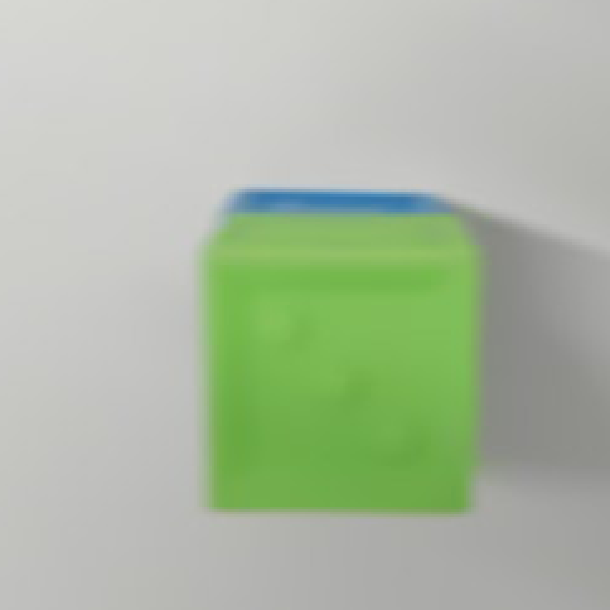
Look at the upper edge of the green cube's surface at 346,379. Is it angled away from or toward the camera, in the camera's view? Toward the camera
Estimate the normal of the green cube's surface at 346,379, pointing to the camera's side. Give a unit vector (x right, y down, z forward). [-0.02, 0.17, -0.98]
